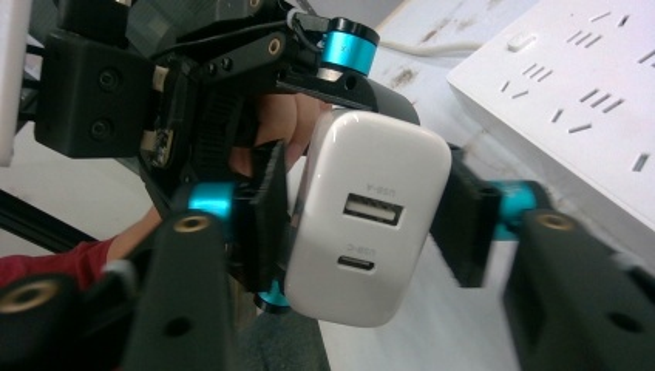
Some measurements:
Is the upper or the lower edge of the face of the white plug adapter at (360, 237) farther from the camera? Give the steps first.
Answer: Normal (right, down, forward): [0.02, 0.18, -0.98]
Result: the lower edge
